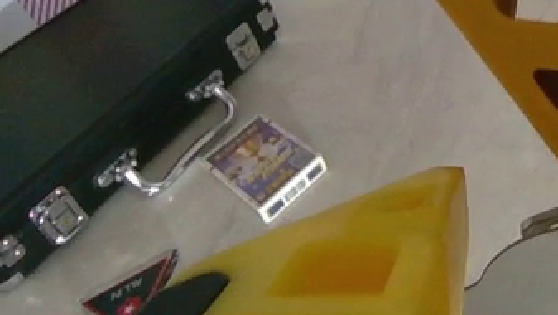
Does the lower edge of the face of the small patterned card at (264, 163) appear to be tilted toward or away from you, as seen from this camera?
toward me
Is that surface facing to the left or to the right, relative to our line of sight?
to the left
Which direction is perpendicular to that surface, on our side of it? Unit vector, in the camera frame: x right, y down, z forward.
[-0.35, -0.63, -0.69]
